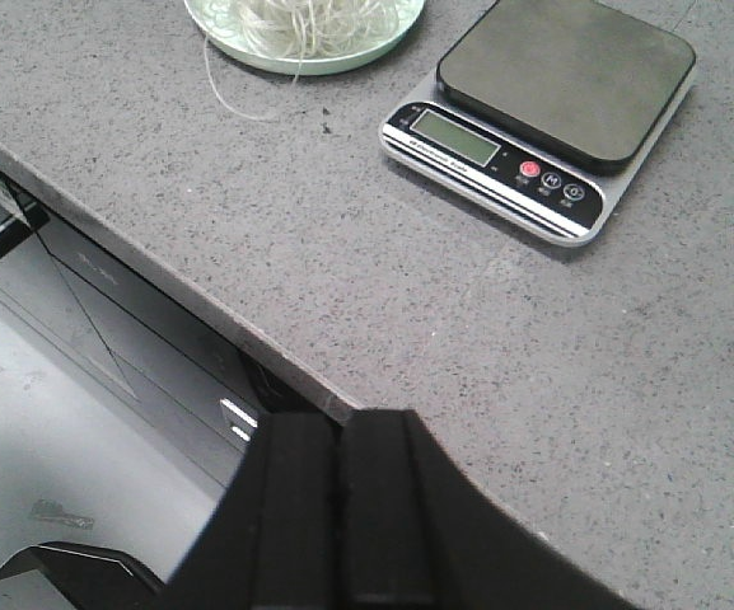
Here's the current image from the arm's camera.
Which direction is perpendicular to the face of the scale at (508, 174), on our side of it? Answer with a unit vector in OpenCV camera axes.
(0.02, -0.40, -0.91)
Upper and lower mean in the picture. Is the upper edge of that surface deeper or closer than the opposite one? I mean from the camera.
Deeper
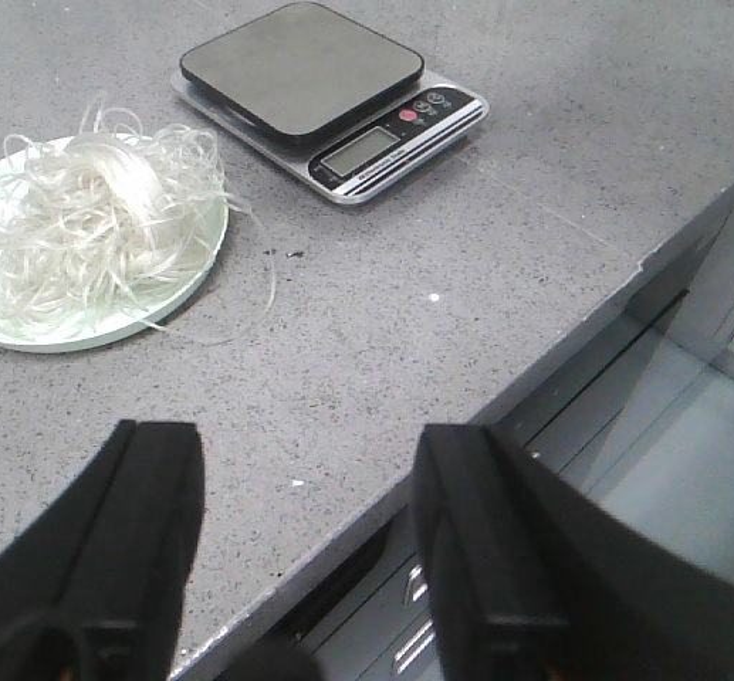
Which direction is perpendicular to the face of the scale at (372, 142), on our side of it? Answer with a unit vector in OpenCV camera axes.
(0.10, -0.55, -0.83)
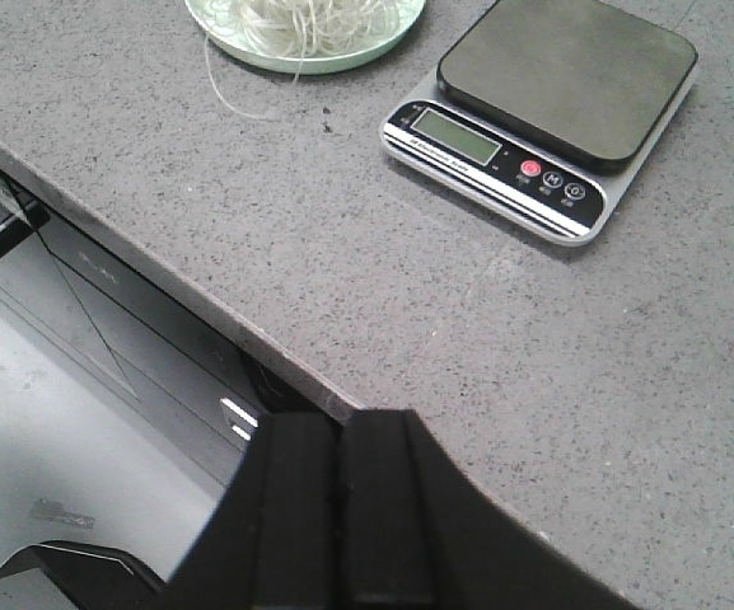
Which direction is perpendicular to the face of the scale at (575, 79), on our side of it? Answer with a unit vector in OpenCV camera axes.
(0.08, -0.48, -0.87)
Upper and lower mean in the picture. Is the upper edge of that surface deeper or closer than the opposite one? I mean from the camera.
Deeper
